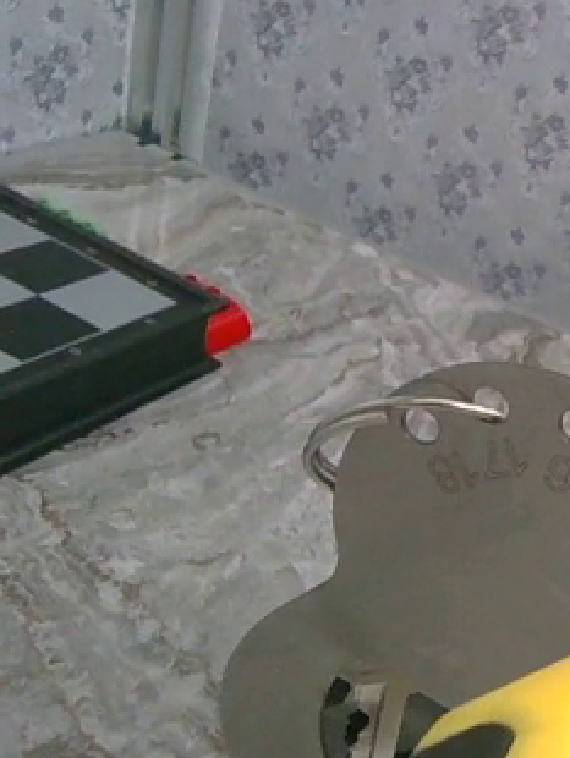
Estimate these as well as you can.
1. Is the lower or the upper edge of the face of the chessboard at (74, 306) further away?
upper
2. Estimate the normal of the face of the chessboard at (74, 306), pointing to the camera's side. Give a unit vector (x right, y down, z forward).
x=0.11, y=-0.80, z=-0.59
